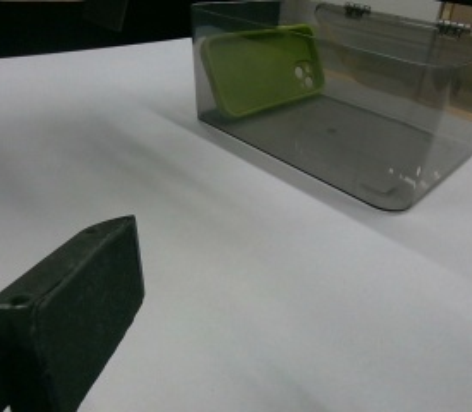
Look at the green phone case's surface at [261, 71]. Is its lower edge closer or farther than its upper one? Farther
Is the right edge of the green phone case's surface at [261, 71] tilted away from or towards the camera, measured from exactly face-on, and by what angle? Towards the camera by 47°
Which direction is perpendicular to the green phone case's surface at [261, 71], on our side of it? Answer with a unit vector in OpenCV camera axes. (-0.76, 0.38, -0.53)
